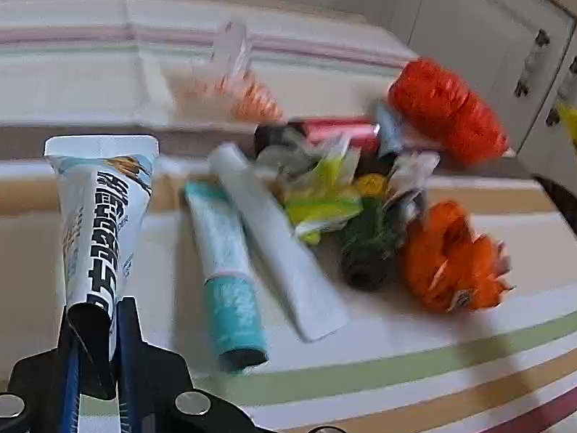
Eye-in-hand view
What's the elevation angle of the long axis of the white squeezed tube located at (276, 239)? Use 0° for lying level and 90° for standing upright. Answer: 7°
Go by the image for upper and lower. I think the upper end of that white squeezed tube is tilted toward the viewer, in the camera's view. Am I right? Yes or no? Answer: No
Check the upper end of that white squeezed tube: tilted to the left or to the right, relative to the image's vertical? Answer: Left
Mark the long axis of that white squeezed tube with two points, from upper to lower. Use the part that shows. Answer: (218, 147) and (329, 334)
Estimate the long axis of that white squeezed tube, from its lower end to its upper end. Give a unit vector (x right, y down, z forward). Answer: x=-0.51, y=-0.77, z=0.38
